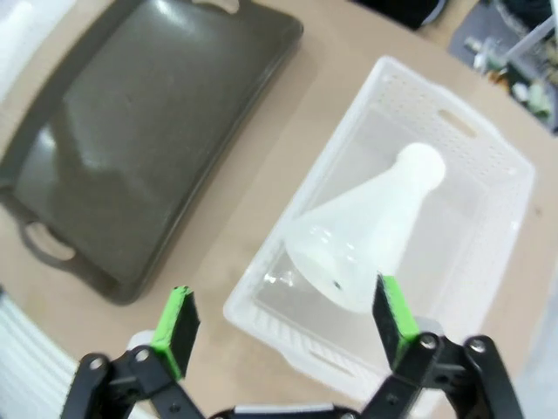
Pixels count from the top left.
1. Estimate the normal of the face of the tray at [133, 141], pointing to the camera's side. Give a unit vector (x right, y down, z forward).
[0.02, -0.15, -0.99]
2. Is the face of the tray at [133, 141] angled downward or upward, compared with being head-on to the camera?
Up
